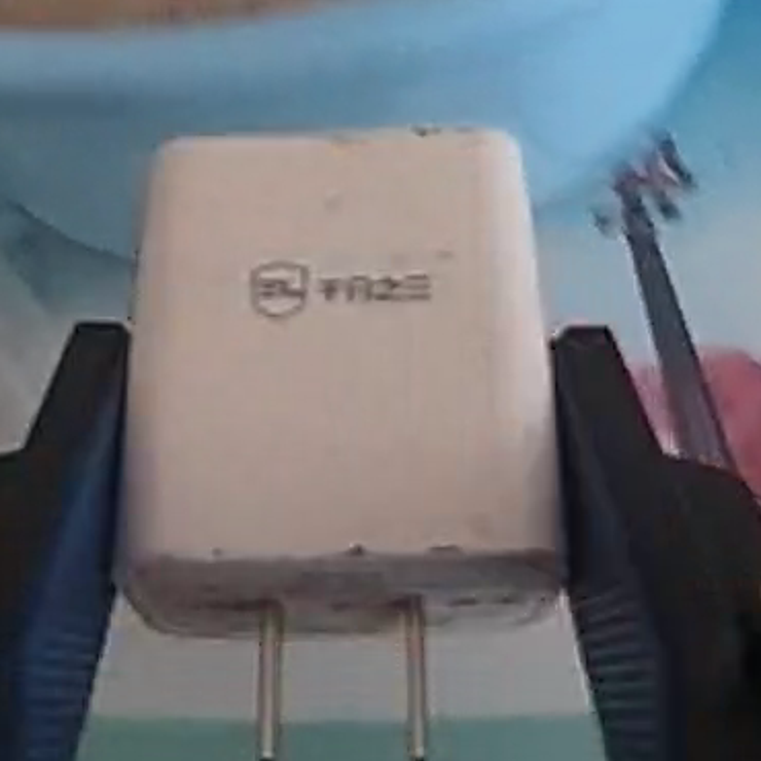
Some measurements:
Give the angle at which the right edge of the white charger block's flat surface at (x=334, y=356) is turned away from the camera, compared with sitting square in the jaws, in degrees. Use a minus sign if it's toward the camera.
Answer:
-2
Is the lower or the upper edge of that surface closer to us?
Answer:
lower
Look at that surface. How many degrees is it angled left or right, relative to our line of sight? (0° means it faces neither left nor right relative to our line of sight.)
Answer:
left by 2 degrees
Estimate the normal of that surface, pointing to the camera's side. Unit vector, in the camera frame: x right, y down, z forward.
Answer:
[0.00, -0.49, -0.87]
